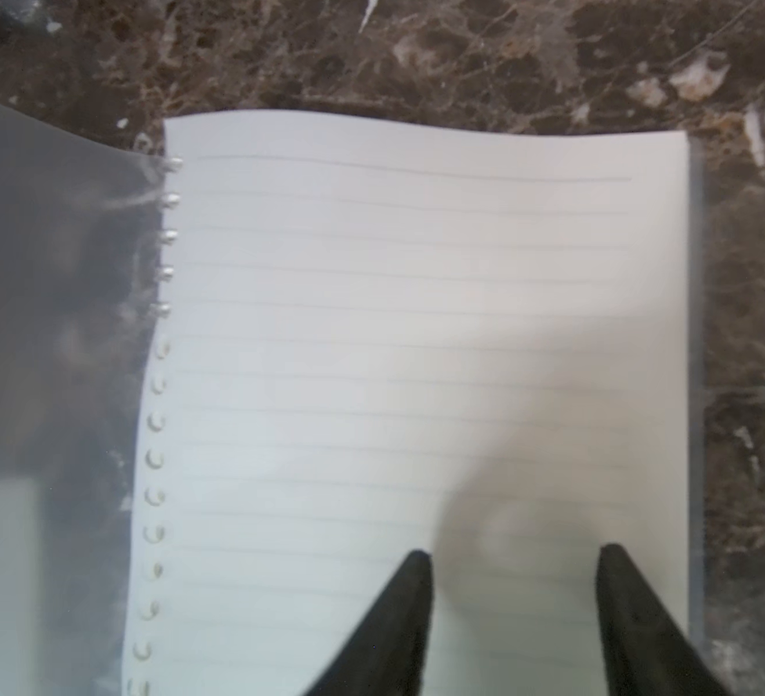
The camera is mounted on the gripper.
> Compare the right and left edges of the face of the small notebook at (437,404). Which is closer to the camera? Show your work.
Normal (right, down, forward): x=-0.40, y=-0.09, z=-0.91
Result: The right edge.
